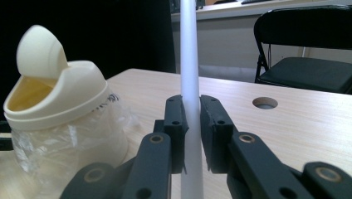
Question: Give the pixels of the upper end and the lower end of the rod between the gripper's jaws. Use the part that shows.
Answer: x=186, y=0 and x=195, y=198

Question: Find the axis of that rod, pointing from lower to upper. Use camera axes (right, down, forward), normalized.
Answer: [-0.02, -0.95, 0.30]

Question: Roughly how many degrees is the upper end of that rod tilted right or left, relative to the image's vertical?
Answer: left by 2 degrees

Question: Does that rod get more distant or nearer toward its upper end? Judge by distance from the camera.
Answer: more distant

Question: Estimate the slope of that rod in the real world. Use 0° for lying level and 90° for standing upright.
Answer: 42 degrees

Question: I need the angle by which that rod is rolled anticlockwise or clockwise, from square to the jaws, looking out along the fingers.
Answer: anticlockwise by 1 degree

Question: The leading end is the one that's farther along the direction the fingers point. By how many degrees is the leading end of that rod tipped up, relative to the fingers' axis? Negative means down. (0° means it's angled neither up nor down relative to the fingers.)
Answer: 54

